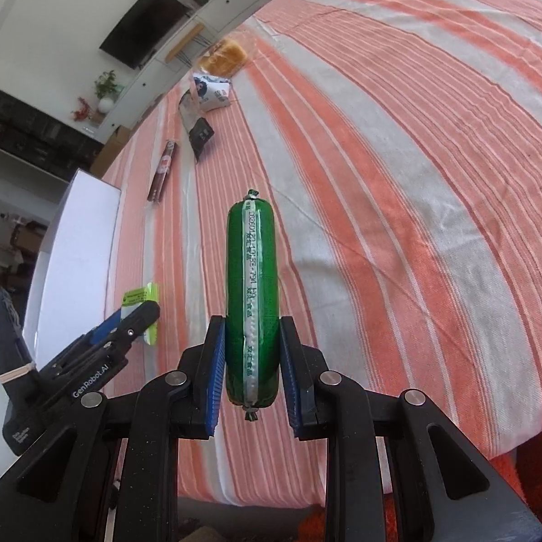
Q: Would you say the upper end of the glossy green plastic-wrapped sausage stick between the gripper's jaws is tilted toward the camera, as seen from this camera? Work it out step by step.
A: Ends: upper column 249, row 189; lower column 255, row 420
Axis, lower to upper (right, down, forward): x=-0.05, y=-0.95, z=0.31
Result: no
